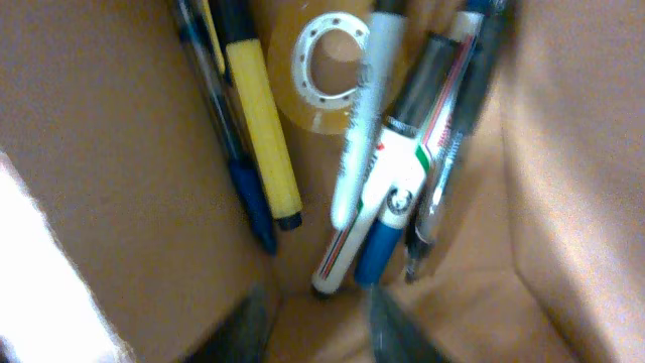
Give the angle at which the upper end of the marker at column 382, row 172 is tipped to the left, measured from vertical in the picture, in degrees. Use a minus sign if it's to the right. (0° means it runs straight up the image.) -25
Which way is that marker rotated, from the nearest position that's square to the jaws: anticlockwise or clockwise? clockwise
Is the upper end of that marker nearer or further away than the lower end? nearer
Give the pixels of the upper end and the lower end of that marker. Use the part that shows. column 445, row 38 and column 323, row 295
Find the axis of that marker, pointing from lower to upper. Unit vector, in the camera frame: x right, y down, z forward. (0.33, -0.85, -0.41)
